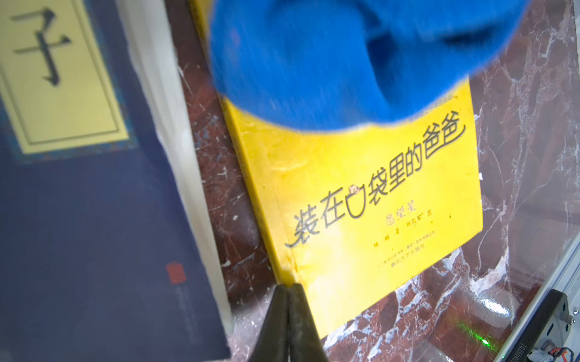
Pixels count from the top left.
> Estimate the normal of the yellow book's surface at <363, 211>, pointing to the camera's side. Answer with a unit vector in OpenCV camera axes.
[0.36, 0.12, -0.93]
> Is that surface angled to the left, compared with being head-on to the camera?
Nope.
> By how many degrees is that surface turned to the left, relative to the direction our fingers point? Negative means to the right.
-22
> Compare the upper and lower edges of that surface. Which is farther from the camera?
Lower.
